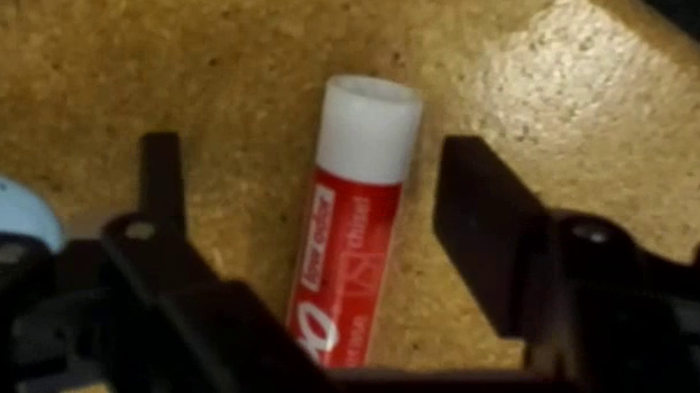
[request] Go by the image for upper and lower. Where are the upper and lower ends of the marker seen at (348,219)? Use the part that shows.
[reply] (373,76) and (322,367)
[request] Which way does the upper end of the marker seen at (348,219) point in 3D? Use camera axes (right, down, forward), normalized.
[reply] x=0.17, y=-0.93, z=-0.33
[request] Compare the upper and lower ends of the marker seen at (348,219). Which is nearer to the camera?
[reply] The upper end
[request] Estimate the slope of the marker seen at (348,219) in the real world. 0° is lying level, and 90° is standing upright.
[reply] 3°
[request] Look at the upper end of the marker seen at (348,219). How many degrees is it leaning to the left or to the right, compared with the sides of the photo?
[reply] 10° to the right
